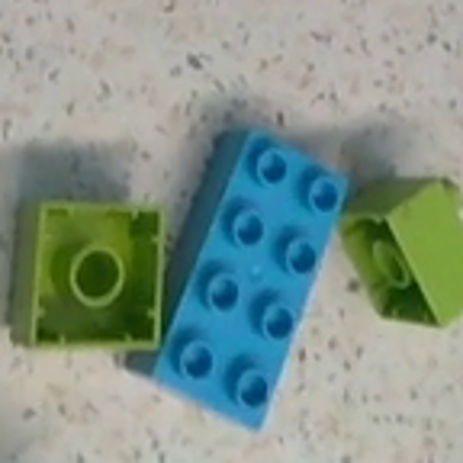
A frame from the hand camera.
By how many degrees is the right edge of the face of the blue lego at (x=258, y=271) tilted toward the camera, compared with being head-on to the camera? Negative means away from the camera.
-24
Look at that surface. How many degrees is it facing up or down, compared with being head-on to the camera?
3° down
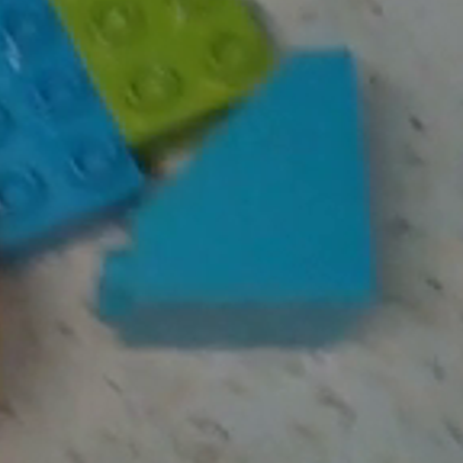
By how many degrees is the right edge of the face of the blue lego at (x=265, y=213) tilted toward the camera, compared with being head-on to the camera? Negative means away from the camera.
-9
